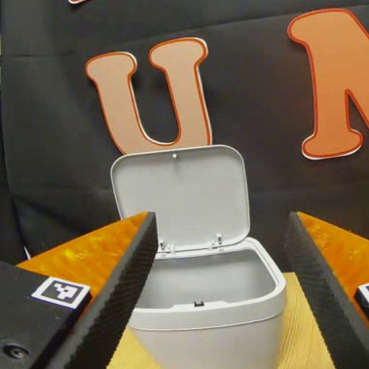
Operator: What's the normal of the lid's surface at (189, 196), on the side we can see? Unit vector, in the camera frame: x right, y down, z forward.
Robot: [0.02, 0.41, -0.91]
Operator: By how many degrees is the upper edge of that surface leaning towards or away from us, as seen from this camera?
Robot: towards us by 27 degrees
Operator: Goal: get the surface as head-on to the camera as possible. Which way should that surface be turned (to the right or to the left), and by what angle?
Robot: turn it to the left by 2 degrees
